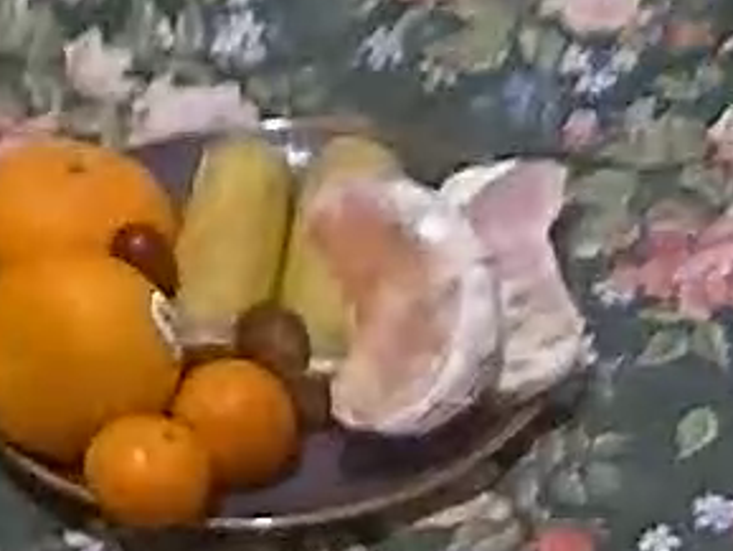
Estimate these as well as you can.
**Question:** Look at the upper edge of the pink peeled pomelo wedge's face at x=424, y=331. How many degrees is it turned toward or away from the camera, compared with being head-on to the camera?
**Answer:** 34 degrees away from the camera

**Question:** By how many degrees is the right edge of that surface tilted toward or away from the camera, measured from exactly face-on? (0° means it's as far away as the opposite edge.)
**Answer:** 22 degrees toward the camera

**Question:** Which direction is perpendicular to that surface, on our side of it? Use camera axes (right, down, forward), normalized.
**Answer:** (-0.34, -0.56, -0.75)

